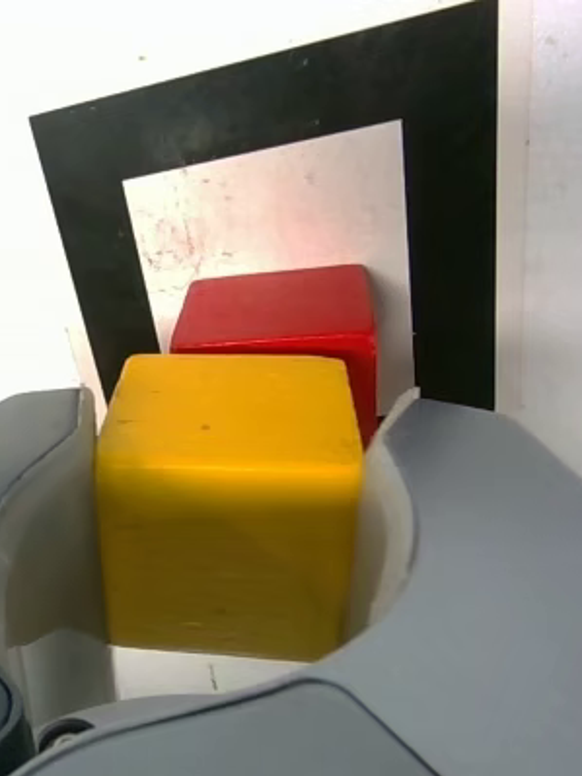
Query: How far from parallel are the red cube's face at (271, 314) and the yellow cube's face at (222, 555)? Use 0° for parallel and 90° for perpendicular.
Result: 82 deg
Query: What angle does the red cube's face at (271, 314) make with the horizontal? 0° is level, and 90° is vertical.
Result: 88 deg
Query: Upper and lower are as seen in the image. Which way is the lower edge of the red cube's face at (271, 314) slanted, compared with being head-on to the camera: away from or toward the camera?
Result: toward
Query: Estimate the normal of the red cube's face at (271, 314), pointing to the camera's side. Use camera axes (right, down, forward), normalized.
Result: [-0.04, -0.88, -0.47]
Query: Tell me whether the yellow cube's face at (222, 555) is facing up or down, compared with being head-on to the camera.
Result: down
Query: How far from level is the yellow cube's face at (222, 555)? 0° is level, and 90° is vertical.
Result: 6 deg
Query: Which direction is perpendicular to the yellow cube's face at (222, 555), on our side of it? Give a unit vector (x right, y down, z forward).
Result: [0.03, 0.34, -0.94]
